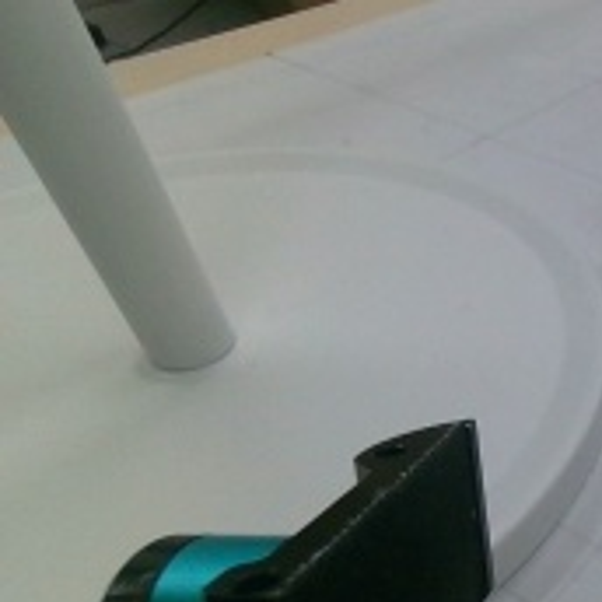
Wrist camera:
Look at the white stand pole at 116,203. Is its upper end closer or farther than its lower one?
closer
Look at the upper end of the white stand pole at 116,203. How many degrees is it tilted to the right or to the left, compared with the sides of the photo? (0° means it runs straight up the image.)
to the left by 26°
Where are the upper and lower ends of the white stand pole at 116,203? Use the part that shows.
15,1 and 194,368
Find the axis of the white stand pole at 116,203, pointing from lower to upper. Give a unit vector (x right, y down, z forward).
x=-0.20, y=-0.81, z=-0.54
